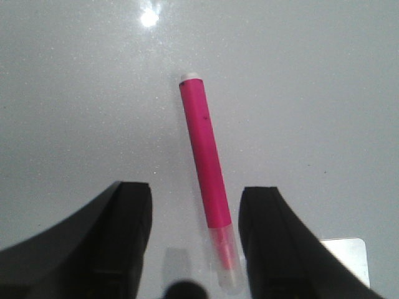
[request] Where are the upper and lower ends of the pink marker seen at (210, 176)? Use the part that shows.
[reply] (188, 73) and (234, 292)
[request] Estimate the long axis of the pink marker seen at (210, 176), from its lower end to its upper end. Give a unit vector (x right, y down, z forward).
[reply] x=-0.21, y=-0.98, z=-0.02
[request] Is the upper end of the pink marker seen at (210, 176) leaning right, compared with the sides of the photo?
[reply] no
